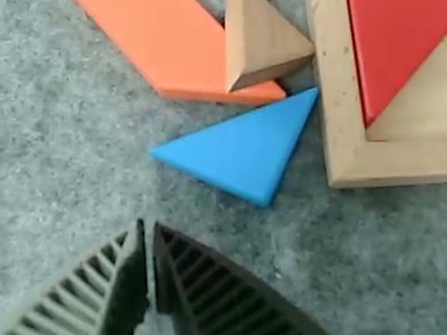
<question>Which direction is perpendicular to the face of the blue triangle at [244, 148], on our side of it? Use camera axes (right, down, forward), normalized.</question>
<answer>[-0.06, -0.23, -0.97]</answer>
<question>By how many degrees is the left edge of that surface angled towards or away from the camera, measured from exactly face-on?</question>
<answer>2° away</answer>
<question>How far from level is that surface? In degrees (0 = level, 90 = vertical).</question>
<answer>1°</answer>
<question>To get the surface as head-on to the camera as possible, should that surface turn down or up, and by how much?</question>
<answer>Turn it 15° down</answer>
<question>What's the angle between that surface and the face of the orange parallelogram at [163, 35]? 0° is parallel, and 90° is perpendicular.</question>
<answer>1°</answer>
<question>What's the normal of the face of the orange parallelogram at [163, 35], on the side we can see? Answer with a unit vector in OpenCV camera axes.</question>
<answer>[-0.04, -0.24, -0.97]</answer>
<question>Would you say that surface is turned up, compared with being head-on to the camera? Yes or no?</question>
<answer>Yes</answer>
